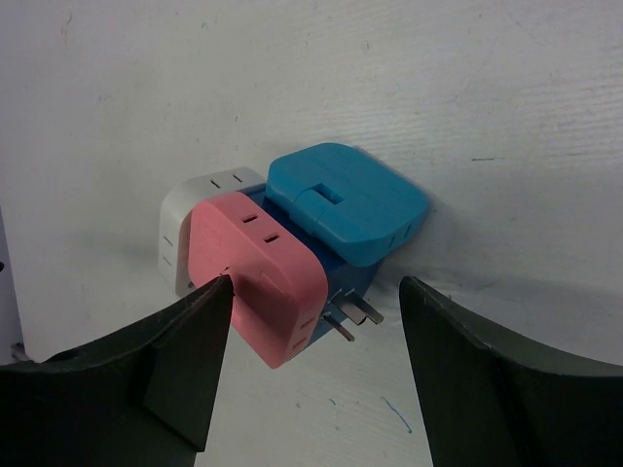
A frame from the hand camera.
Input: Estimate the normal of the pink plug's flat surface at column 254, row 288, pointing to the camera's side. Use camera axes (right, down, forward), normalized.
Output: x=-0.66, y=0.28, z=-0.69
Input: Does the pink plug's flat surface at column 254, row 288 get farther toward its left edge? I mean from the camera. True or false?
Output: True.
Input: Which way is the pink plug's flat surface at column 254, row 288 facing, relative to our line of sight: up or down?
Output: Down.
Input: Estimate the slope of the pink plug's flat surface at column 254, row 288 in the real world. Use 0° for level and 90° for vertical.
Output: 10°.
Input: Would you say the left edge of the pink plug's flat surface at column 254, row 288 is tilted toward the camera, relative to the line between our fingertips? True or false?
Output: False.
